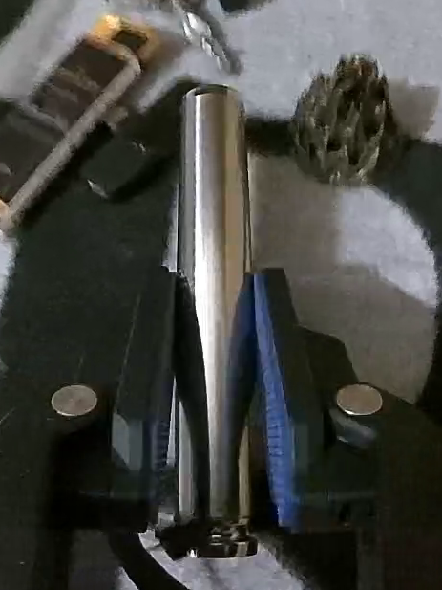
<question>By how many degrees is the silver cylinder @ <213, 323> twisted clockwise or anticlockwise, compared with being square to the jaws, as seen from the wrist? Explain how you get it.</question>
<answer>Ends: upper <212, 86>; lower <213, 557>
Axis, lower to upper (right, down, forward): (-0.01, -0.97, 0.25)
Fingers: (-0.03, -0.49, 0.87)
Result: 0 deg</answer>
